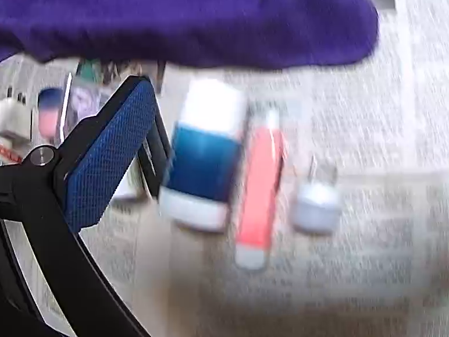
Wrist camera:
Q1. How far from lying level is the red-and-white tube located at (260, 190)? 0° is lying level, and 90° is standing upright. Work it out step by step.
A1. Ends: lower (250, 269); upper (270, 109)
Axis, upper to lower (right, down, forward): (-0.17, 0.99, -0.04)
Up: (-0.41, -0.12, -0.91)
Result: 1°

